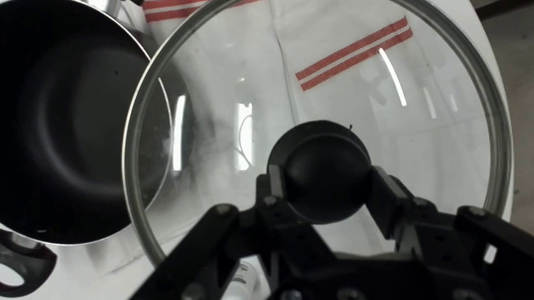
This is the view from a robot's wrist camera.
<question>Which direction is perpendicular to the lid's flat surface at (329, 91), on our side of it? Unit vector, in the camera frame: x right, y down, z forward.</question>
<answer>[-0.04, 0.13, -0.99]</answer>
